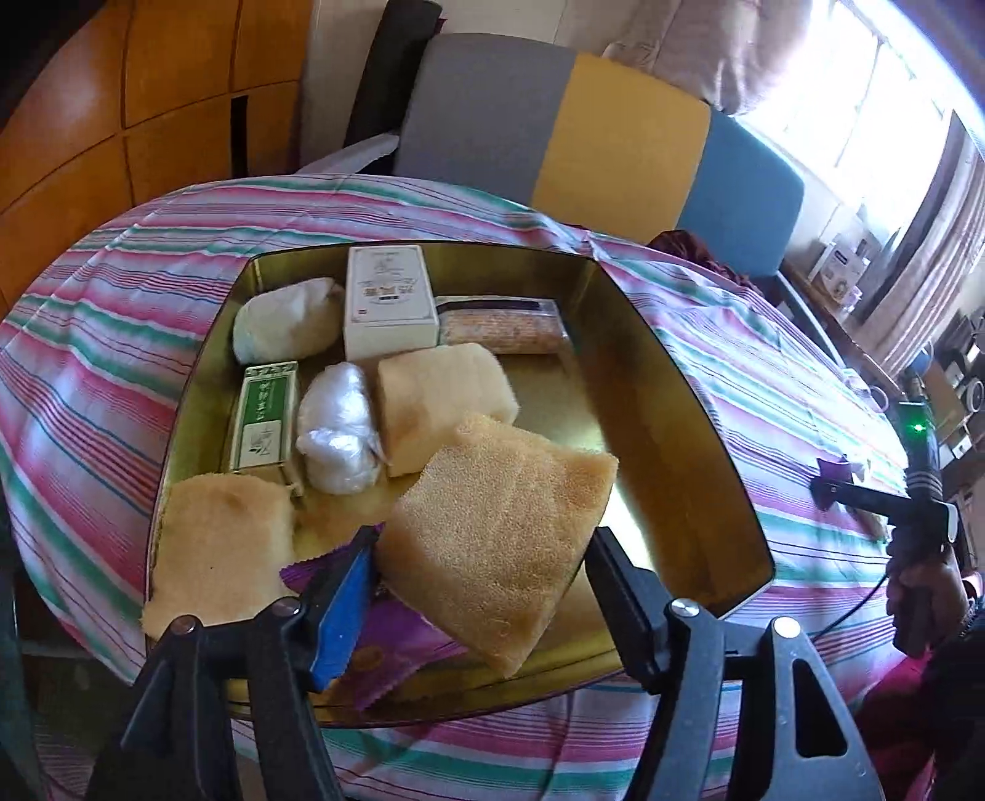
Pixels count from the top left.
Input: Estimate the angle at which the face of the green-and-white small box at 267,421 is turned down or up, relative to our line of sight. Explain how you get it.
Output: Normal (right, down, forward): (0.16, -0.69, -0.71)
Result: 43° up
